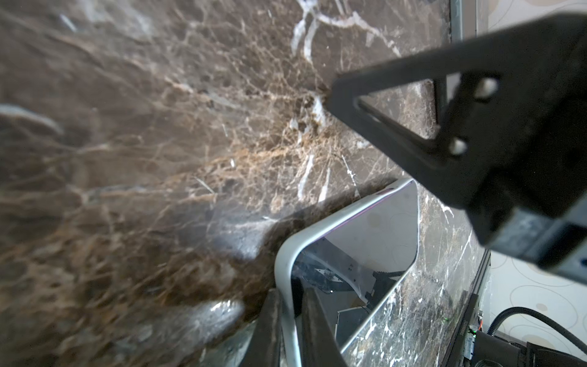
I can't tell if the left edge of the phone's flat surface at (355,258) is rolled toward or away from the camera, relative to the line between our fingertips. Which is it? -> toward
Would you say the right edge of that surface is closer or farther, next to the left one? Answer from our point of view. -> farther
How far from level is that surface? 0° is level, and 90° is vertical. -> 3°
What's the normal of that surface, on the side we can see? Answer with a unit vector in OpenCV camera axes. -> [0.64, -0.01, -0.77]
